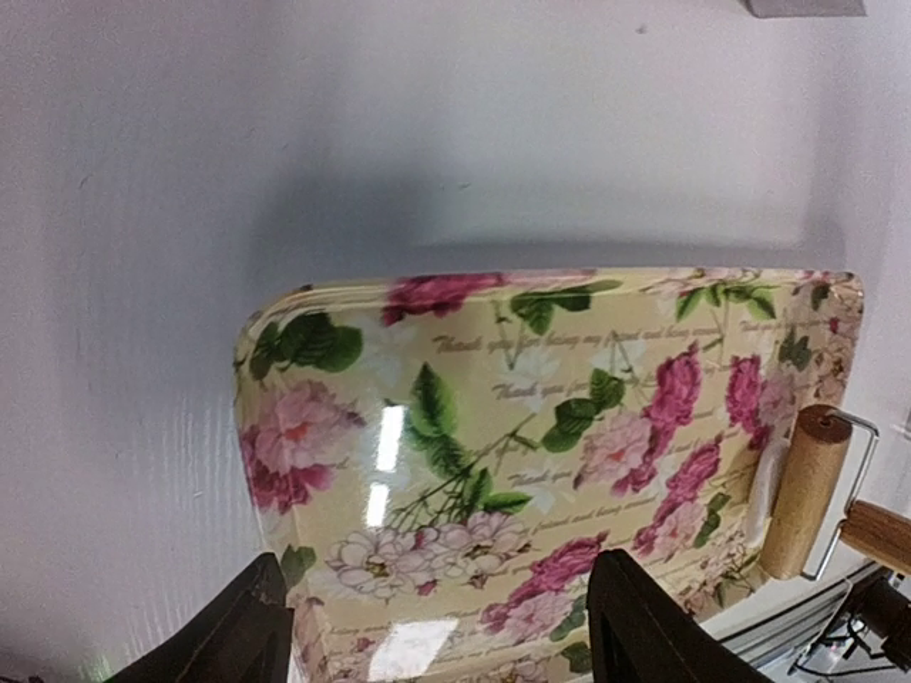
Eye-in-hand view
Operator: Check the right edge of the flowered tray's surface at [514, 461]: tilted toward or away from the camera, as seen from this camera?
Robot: away
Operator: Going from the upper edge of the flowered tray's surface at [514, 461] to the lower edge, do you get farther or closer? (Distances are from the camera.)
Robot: farther
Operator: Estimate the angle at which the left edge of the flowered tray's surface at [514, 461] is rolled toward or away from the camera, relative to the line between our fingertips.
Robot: 16 degrees toward
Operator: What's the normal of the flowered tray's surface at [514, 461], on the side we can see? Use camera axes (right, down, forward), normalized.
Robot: x=0.30, y=0.30, z=-0.91
